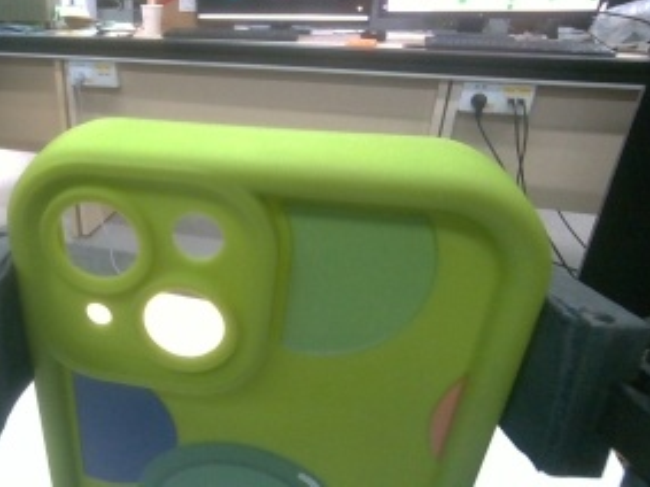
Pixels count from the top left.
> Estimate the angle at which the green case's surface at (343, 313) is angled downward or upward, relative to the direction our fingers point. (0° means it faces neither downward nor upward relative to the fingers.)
downward by 3°
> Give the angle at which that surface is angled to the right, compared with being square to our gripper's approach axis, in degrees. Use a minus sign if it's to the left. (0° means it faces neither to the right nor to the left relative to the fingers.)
-9
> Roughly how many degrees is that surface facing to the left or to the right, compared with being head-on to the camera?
to the right by 8°
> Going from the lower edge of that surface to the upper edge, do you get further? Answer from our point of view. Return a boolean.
false
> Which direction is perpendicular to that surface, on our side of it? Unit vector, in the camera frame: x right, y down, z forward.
[0.09, 0.39, -0.92]
